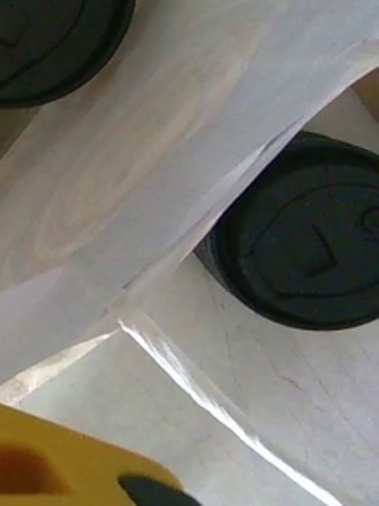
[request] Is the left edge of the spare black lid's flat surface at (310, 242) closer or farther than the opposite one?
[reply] closer
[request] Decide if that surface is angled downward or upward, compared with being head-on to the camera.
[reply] downward
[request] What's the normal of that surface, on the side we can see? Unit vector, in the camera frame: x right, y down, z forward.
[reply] x=0.25, y=0.23, z=-0.94
